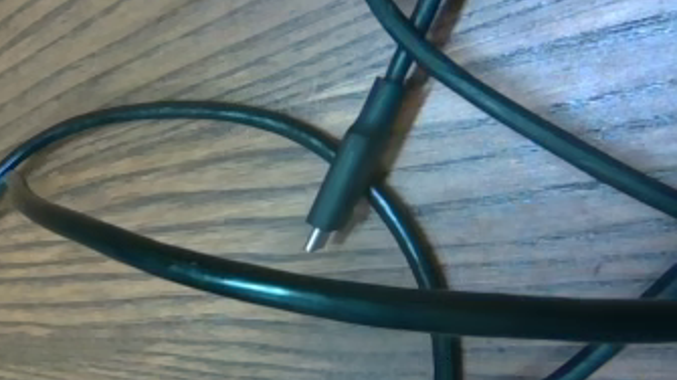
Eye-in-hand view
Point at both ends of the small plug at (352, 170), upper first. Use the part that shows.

(396, 81) and (311, 252)

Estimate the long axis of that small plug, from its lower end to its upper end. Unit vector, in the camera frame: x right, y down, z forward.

x=0.40, y=-0.91, z=-0.11

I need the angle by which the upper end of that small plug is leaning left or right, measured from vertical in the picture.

27° right.

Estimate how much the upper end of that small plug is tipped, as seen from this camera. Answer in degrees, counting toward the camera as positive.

5

